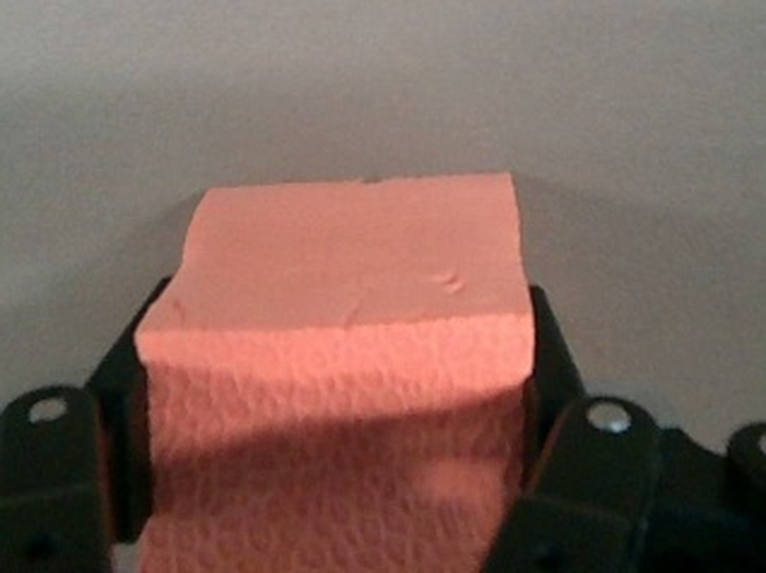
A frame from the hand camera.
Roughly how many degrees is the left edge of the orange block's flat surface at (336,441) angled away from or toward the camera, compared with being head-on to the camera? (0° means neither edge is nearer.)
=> away from the camera by 4°
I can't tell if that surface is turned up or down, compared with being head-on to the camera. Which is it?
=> down
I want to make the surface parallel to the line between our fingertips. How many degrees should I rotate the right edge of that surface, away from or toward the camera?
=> turn it toward the camera by 1°
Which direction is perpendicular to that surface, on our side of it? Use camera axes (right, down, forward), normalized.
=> [-0.02, 0.30, -0.95]
